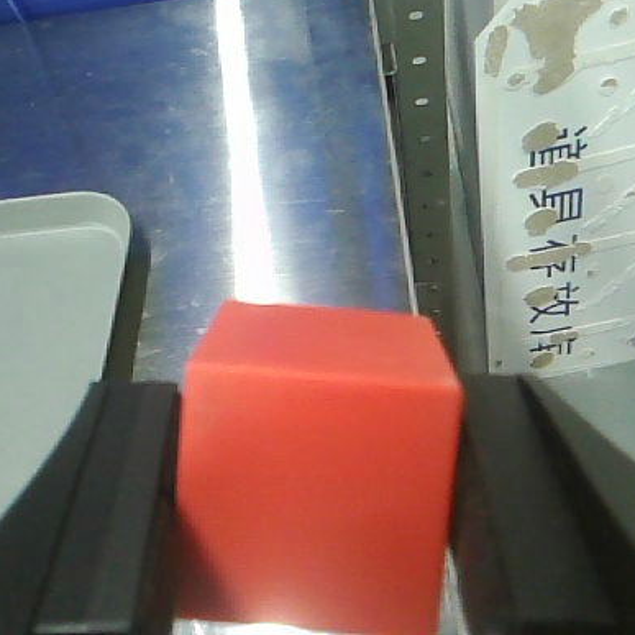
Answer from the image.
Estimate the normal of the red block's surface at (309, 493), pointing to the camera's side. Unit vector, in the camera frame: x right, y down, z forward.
(0.01, 0.27, -0.96)

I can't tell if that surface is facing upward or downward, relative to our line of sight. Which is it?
down

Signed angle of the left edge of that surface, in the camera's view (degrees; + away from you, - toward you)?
0

